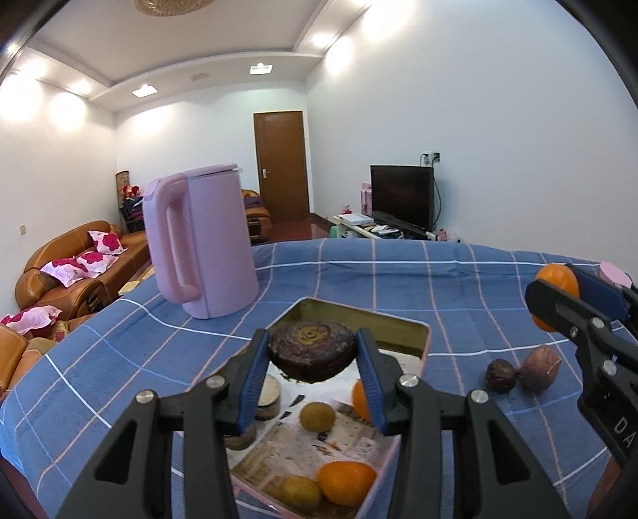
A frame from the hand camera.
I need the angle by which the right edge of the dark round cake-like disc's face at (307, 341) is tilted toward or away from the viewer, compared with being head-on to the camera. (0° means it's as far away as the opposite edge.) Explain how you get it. Normal (right, down, forward): [-0.05, -0.91, -0.42]
Result: 6° toward
